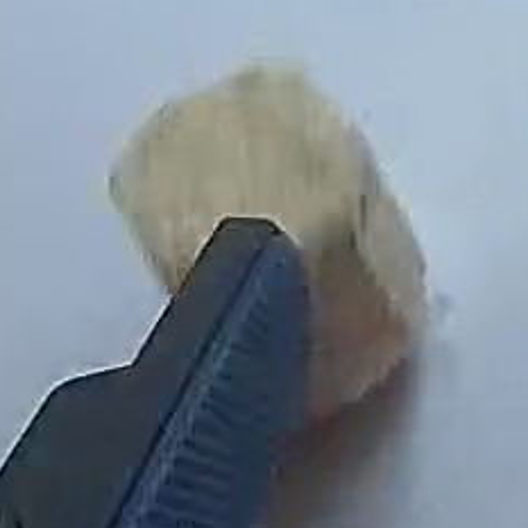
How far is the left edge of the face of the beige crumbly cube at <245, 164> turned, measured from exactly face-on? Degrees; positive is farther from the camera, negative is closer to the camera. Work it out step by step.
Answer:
Normal (right, down, forward): x=-0.27, y=-0.44, z=-0.86
Result: 18
